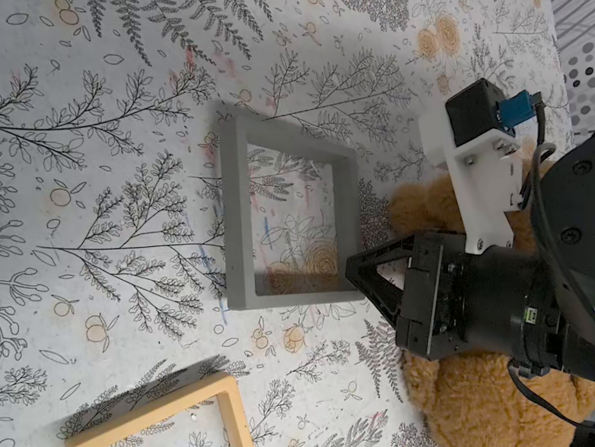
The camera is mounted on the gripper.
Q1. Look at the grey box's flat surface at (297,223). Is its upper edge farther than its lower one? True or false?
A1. True

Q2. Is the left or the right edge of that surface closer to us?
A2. The left edge

